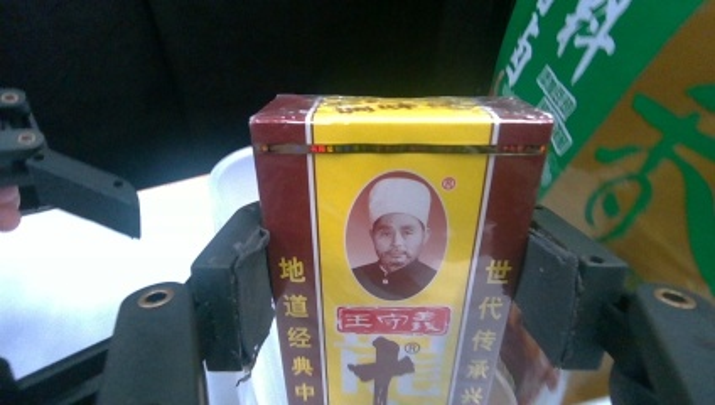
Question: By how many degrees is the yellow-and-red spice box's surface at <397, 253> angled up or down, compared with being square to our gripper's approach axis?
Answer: Down by 4°

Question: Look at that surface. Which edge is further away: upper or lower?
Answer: Lower

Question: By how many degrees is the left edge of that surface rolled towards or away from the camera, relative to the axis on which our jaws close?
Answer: 0°

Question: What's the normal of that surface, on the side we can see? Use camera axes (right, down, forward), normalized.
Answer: (0.00, 0.36, -0.93)

